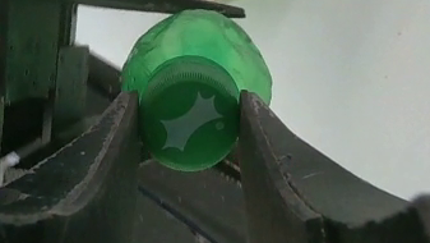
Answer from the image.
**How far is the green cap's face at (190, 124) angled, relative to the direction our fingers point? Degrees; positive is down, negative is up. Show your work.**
Normal (right, down, forward): [0.11, 0.39, -0.92]
Fingers: [-0.02, -0.86, 0.51]
Result: -36

